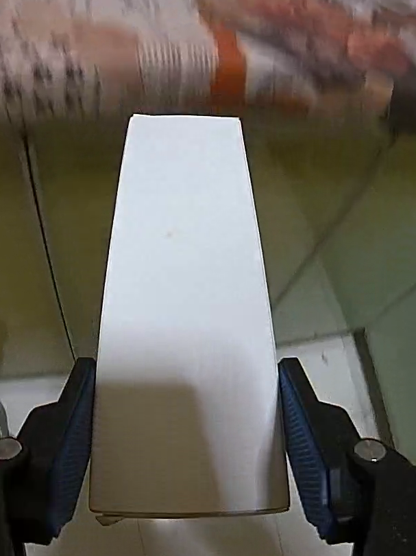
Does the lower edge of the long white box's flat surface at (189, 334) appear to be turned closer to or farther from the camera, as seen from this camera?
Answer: Closer
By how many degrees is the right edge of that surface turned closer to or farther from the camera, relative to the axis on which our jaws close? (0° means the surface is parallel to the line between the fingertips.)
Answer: 0°
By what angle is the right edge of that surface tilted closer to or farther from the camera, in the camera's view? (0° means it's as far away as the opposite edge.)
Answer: Farther by 2°
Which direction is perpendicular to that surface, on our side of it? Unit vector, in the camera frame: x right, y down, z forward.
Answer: [0.06, -0.57, -0.82]
